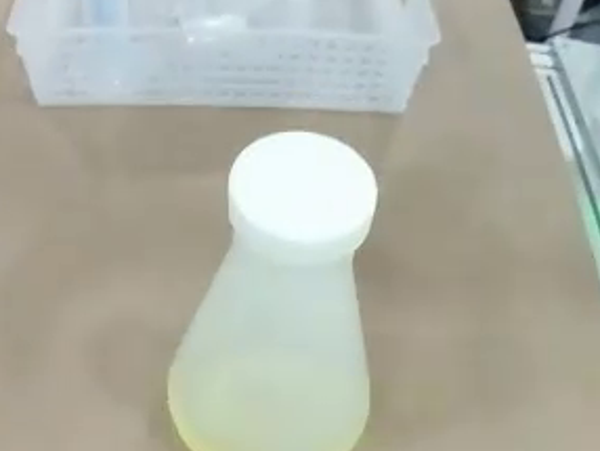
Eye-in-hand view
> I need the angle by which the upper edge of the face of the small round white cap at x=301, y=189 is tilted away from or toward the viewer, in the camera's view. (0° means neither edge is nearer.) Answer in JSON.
{"direction": "away", "degrees": 42}
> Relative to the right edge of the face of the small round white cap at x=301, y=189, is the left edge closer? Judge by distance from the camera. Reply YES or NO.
YES
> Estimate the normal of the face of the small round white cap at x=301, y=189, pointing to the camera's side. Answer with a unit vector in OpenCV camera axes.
x=0.11, y=-0.63, z=-0.77
